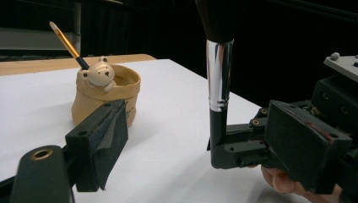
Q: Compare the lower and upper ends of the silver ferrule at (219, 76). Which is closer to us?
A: Upper
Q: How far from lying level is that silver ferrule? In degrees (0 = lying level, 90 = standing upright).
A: 64°
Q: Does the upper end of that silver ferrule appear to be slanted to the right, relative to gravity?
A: No
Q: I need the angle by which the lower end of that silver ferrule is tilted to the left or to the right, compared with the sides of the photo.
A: 0°
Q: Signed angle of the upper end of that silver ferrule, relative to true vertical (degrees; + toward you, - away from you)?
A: 18
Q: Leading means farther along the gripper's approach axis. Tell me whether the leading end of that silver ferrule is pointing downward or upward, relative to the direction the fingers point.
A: Down
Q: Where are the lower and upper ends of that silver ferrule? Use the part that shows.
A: (219, 111) and (218, 39)
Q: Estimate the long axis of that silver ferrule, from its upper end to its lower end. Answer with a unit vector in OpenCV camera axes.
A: x=0.14, y=0.76, z=0.63
